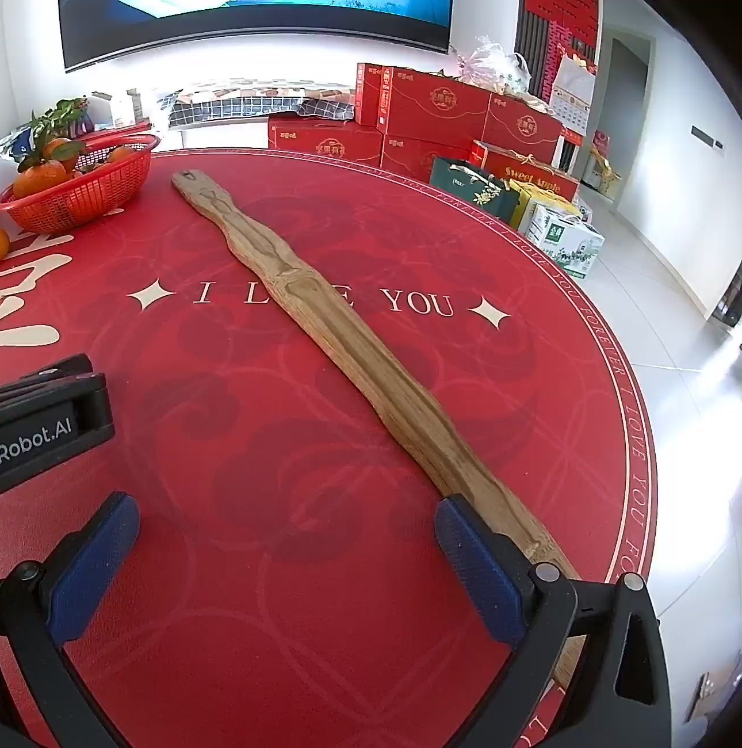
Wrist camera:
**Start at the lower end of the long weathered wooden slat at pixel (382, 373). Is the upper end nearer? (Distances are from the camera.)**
No.

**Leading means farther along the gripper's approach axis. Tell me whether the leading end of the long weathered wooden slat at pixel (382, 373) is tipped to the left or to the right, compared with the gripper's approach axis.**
Left.

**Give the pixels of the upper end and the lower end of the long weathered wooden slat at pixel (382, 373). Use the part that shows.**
(172, 177) and (560, 594)

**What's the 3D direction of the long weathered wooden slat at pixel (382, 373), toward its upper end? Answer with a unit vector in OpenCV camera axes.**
(-0.62, -0.67, 0.40)

